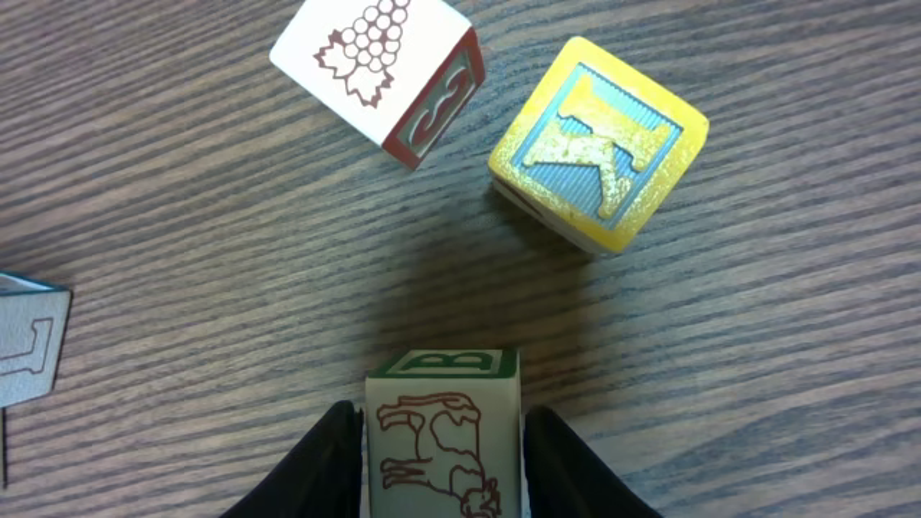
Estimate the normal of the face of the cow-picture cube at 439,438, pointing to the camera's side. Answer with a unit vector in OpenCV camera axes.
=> (-0.06, -0.05, -1.00)
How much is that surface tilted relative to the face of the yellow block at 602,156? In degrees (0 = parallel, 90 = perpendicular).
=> 5 deg
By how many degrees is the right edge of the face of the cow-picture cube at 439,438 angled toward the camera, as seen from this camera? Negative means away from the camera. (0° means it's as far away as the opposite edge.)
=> 6
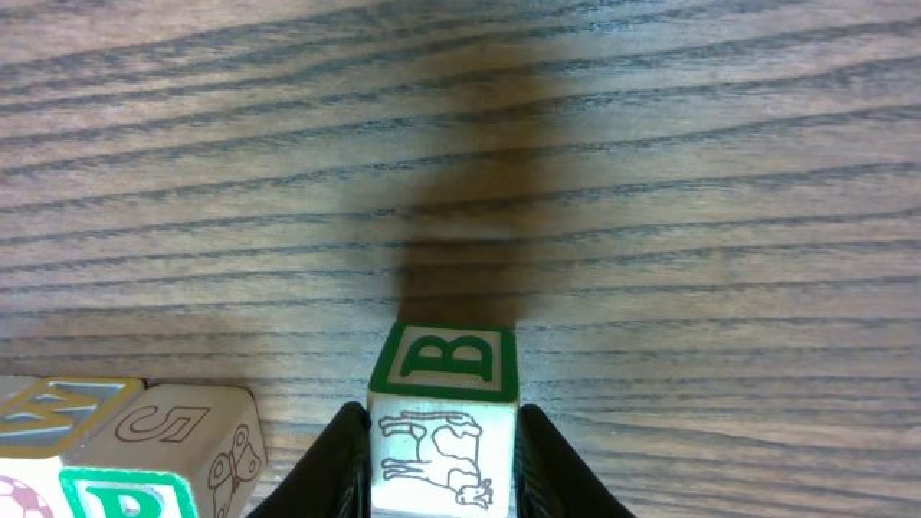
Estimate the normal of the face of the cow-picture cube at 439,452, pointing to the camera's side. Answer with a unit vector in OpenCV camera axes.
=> (-0.05, 0.20, -0.98)
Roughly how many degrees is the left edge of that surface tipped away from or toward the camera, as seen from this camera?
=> away by 6 deg
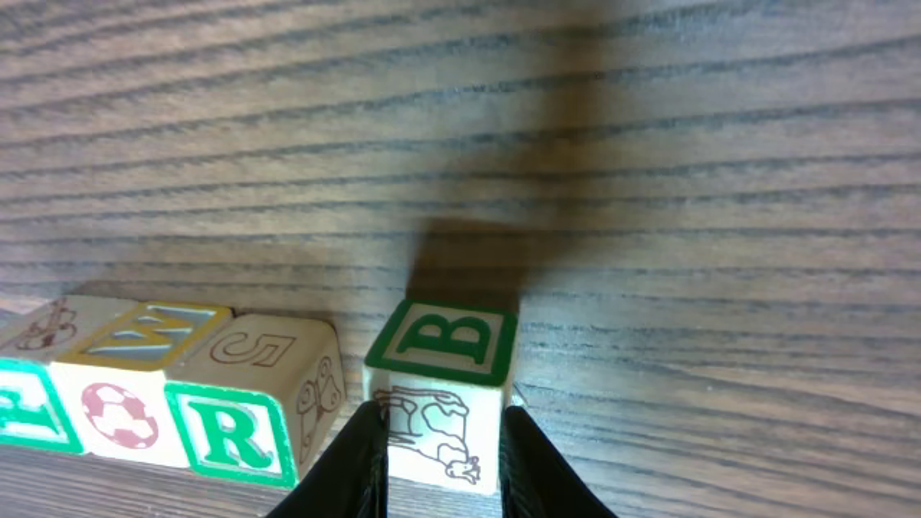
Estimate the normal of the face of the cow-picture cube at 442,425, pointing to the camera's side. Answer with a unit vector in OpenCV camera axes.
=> (-0.19, 0.31, -0.93)
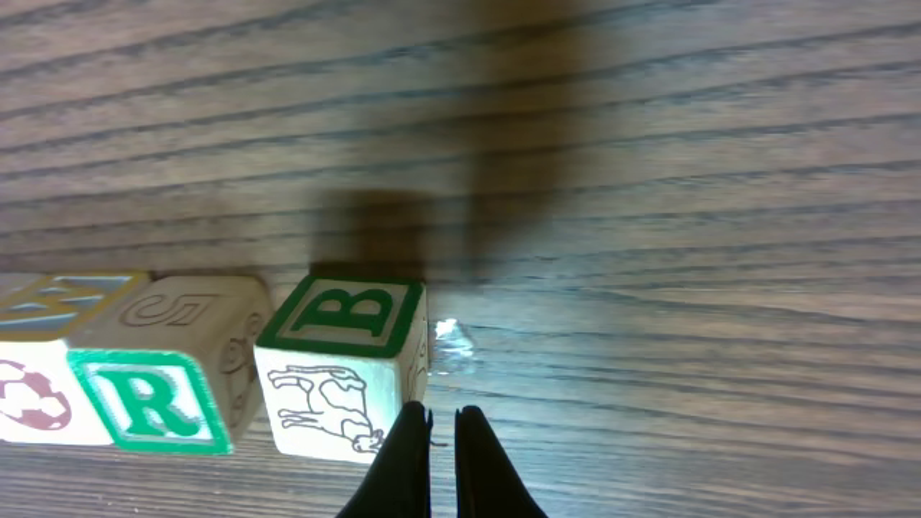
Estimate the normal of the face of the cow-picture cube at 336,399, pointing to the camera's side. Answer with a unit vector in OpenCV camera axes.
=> (-0.10, 0.42, -0.90)
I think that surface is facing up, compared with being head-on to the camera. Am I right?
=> no
